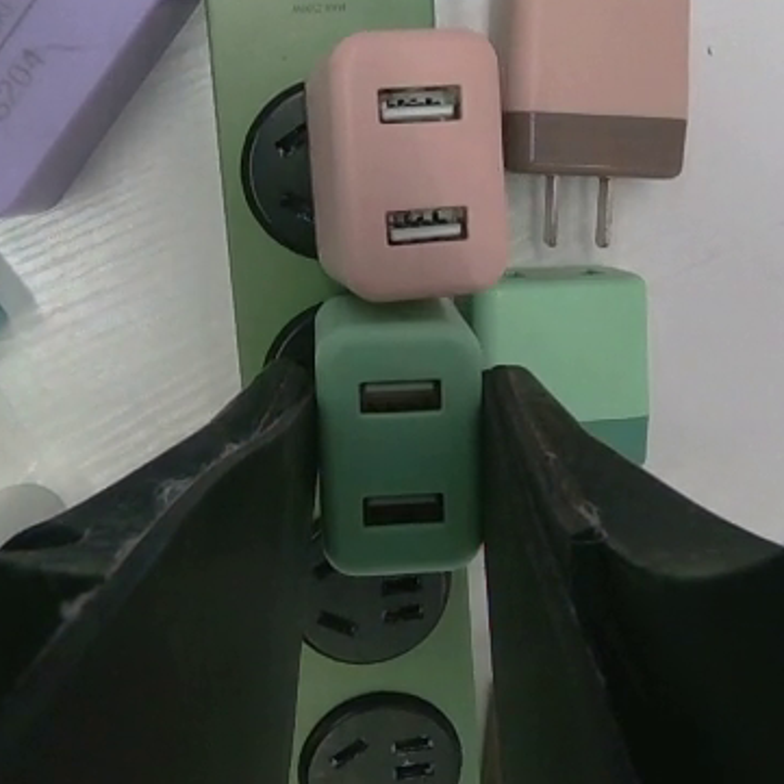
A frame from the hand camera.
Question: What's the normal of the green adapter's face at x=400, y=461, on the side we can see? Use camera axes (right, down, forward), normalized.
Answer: x=0.07, y=0.26, z=-0.96

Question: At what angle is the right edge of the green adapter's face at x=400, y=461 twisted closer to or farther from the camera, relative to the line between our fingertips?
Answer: farther from the camera by 5 degrees

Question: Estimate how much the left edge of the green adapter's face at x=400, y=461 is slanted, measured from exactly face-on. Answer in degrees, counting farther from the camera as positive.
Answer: -5

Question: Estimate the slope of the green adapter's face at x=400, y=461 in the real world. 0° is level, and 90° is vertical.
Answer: 3 degrees

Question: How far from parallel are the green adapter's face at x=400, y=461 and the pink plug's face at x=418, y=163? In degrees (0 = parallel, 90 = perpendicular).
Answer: 3 degrees

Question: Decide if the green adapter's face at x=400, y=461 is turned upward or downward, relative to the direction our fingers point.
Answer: upward

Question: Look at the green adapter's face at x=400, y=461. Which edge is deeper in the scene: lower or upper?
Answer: the lower edge

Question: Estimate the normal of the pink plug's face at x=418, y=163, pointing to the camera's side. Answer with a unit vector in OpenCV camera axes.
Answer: x=0.12, y=0.25, z=-0.96

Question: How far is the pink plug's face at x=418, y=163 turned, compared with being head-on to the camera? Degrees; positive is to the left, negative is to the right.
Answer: -9

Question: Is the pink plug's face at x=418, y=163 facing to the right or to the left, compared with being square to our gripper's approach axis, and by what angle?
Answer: to the right by 12 degrees

